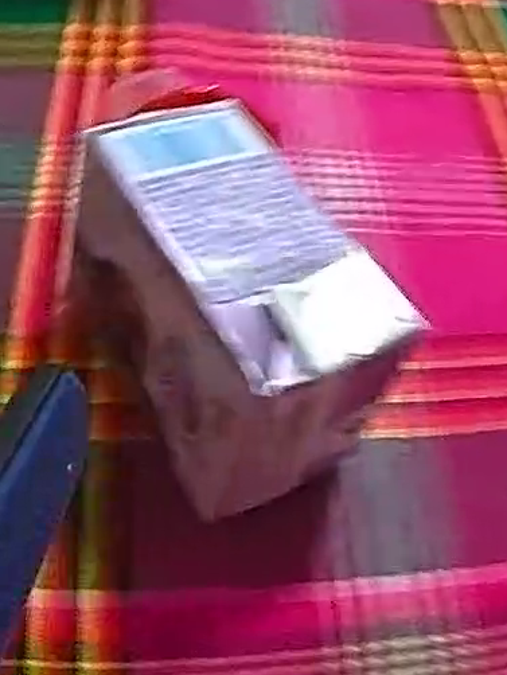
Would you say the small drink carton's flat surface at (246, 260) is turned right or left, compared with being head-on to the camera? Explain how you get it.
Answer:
Normal (right, down, forward): [0.22, -0.58, -0.78]
Result: right
